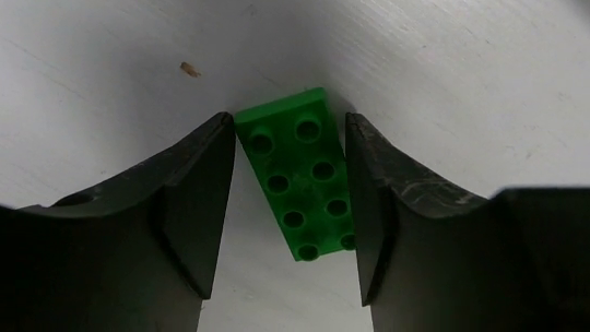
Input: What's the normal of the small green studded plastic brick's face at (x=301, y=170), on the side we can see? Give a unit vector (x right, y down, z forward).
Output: (0.03, 0.57, -0.82)
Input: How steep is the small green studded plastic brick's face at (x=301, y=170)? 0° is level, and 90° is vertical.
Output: 2°.
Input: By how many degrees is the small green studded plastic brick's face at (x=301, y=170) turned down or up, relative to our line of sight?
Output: Down by 35°.
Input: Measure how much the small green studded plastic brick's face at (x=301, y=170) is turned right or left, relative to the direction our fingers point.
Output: Right by 4°.
